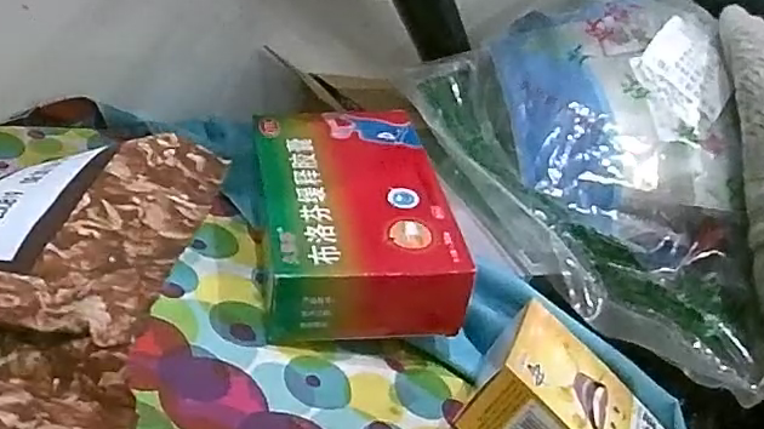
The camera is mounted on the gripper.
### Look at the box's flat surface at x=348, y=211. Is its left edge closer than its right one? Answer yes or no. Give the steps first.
Normal (right, down, forward): [0.13, -0.81, -0.57]
Result: Yes

